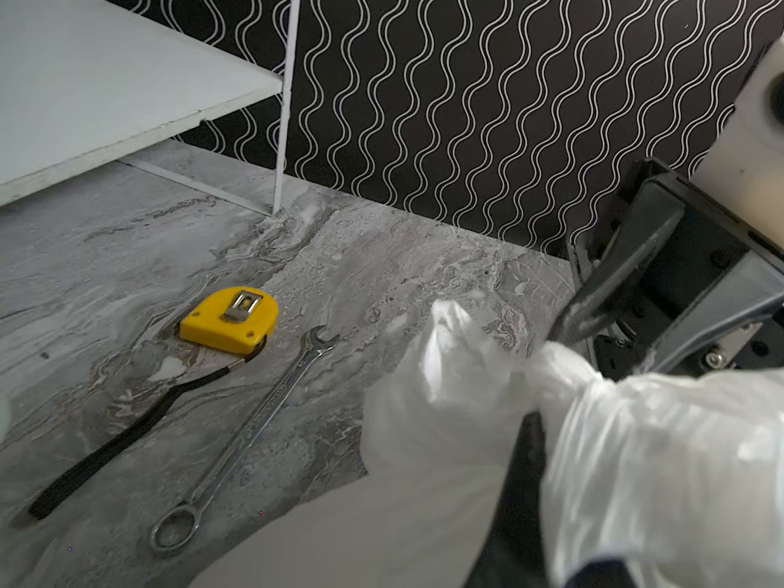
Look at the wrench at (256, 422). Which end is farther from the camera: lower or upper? Upper
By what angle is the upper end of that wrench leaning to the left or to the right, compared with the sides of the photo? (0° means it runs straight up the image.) 37° right
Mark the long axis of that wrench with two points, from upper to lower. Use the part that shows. (328, 328) and (157, 552)
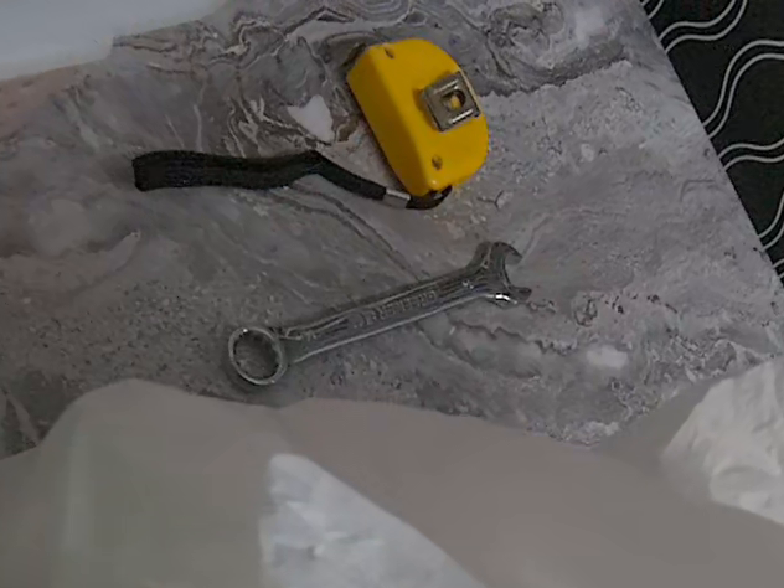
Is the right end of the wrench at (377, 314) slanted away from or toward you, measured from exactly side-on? Away
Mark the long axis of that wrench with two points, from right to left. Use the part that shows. (525, 265) and (230, 363)
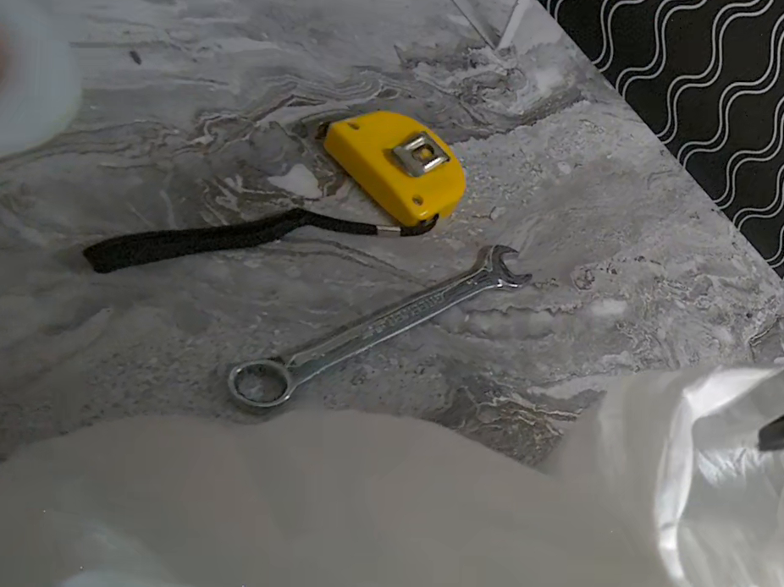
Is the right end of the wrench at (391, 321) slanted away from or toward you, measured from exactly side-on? Away
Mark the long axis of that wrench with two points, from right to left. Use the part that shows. (521, 258) and (234, 398)
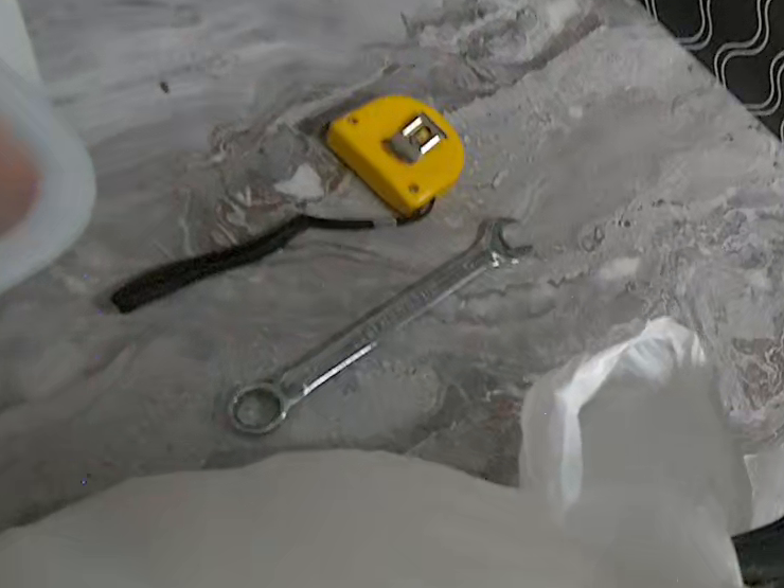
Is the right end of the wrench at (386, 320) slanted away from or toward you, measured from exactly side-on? Away
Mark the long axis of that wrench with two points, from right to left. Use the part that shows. (517, 229) and (232, 427)
